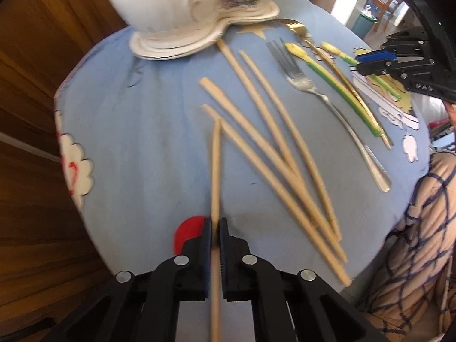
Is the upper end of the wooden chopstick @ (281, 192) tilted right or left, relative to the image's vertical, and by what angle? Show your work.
Ends: upper (204, 103); lower (347, 286)
Result: left by 38°
